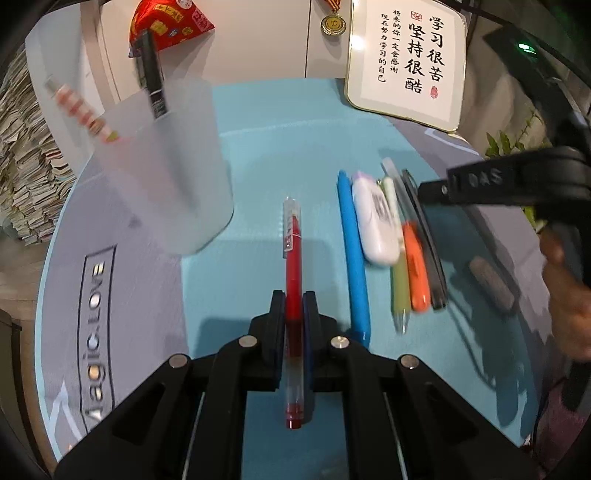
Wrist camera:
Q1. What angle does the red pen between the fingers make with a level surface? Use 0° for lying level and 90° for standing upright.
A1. 0 degrees

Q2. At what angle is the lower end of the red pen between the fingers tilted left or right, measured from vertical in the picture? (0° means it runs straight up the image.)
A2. Right by 1 degree

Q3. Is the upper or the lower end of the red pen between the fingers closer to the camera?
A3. The lower end

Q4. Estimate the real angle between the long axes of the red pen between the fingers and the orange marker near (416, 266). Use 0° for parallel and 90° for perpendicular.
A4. 6 degrees

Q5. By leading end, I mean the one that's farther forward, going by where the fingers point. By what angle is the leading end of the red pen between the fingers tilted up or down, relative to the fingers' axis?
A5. Up by 42 degrees

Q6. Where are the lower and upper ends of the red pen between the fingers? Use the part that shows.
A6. (296, 429) and (292, 197)

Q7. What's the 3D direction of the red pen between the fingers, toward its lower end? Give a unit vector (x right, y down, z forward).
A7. [0.02, 0.84, -0.54]

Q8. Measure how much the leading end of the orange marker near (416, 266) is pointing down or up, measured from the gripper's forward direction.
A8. Up by 42 degrees

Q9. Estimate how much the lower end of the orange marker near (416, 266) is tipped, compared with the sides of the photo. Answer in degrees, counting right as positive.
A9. 10

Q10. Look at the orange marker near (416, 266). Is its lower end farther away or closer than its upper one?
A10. Closer

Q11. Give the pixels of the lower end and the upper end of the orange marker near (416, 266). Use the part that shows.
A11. (422, 312) and (406, 220)

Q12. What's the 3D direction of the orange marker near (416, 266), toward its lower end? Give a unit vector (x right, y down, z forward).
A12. [-0.09, 0.83, -0.55]

